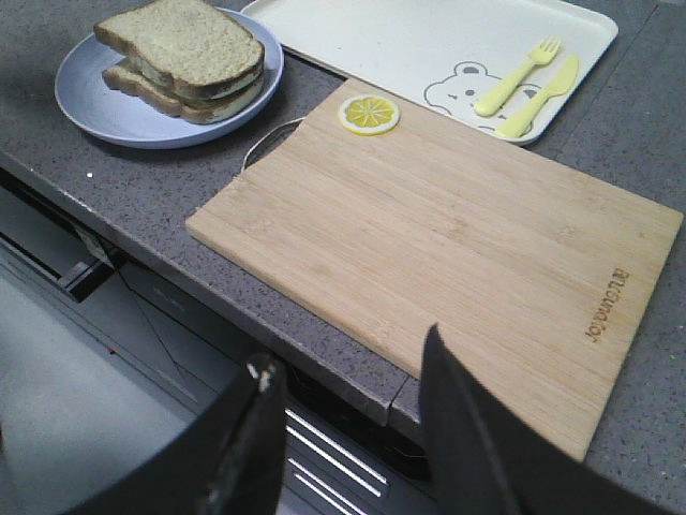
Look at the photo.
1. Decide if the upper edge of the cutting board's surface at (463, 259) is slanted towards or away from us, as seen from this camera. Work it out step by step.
Normal (right, down, forward): x=-0.01, y=-0.59, z=-0.81
Result: Away
